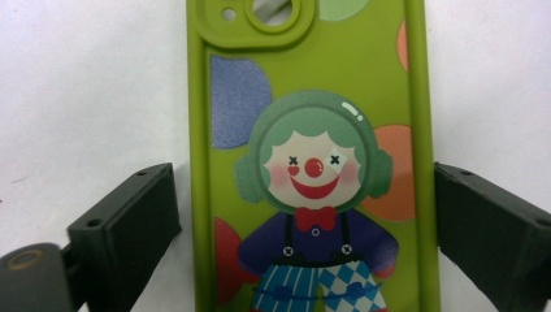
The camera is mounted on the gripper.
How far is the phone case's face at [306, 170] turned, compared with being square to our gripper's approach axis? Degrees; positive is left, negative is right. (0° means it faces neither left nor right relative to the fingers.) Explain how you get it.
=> Normal (right, down, forward): [-0.03, -0.04, -1.00]
Fingers: [0.00, -0.30, 0.95]
Result: 2
